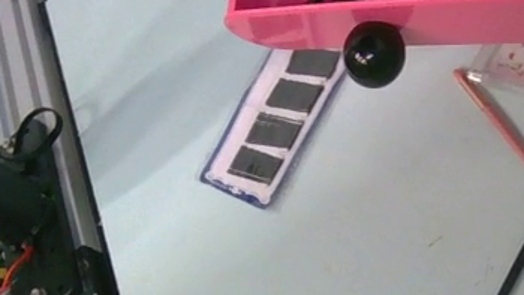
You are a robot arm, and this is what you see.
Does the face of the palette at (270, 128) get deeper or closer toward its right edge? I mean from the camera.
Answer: closer
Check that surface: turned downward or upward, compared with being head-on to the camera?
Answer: upward
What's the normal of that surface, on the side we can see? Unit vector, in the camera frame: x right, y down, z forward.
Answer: x=-0.54, y=-0.46, z=-0.71
